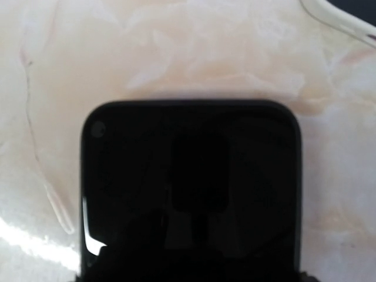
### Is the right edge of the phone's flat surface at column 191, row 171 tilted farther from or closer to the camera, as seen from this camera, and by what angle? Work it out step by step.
Normal (right, down, forward): (-0.03, -0.11, -0.99)
Result: closer to the camera by 1°

